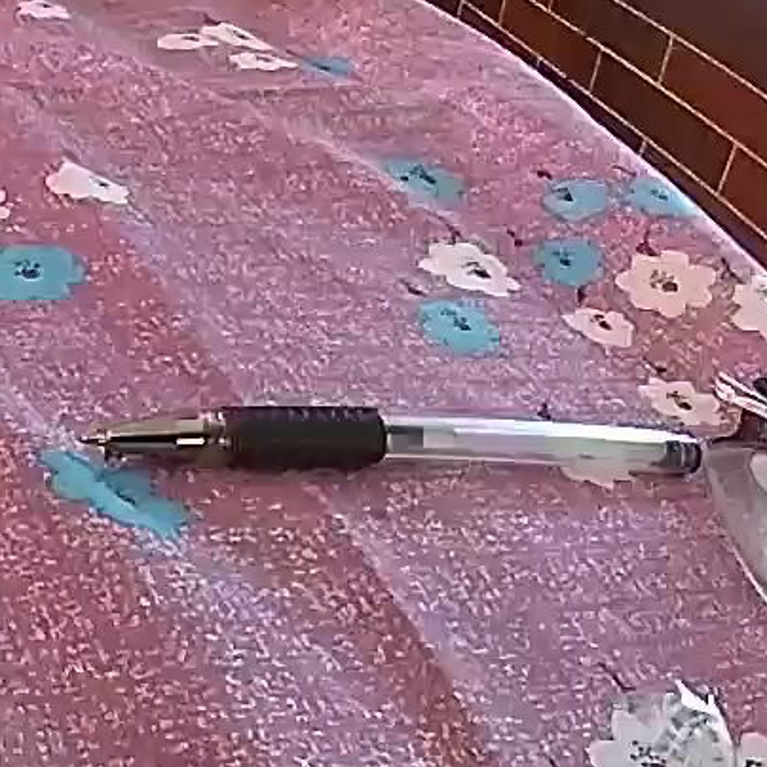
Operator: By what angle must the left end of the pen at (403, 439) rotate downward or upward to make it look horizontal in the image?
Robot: turn it down by 1°
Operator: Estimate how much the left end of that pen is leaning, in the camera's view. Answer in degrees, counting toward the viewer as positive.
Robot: 39
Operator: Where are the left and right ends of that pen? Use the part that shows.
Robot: (100, 443) and (703, 455)
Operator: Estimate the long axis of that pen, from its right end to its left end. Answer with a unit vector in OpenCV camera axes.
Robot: x=-0.82, y=0.00, z=-0.57
